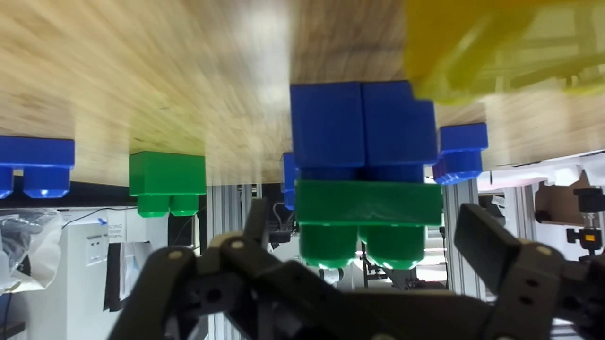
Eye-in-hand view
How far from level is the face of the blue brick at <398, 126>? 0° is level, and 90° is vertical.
89 degrees
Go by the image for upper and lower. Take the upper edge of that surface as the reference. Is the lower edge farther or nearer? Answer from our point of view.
nearer
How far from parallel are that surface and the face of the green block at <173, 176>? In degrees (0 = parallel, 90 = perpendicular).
54 degrees
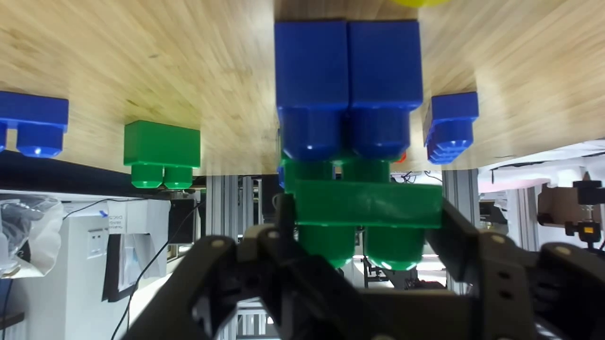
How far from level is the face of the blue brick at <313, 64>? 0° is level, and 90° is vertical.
85 degrees
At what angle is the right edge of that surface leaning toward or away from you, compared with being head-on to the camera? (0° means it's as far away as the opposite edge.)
2 degrees away from me
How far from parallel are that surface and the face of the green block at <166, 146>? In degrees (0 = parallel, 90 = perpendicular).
48 degrees
